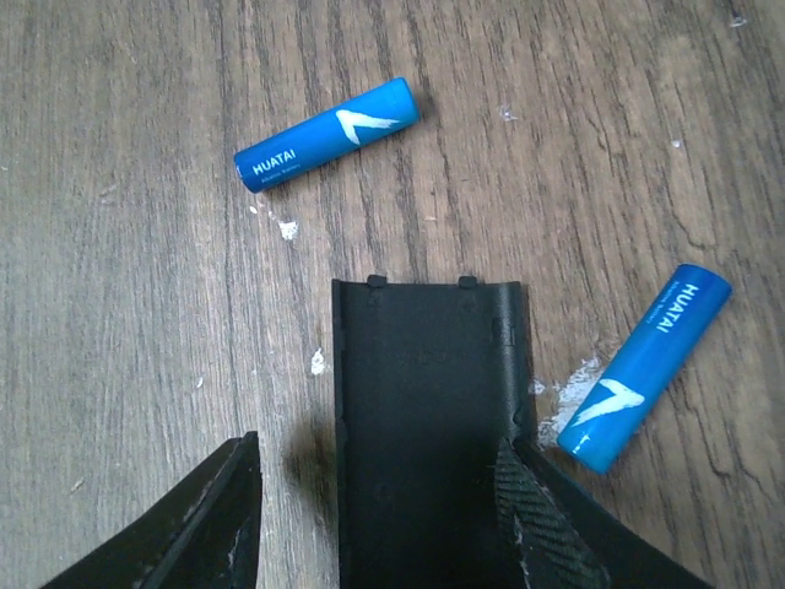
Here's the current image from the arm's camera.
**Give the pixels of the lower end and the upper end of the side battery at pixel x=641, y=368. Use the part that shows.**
x=579, y=461 and x=707, y=269

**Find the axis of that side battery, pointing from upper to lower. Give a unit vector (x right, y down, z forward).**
[-0.54, 0.84, 0.03]

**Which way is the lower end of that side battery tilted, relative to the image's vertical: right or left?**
left

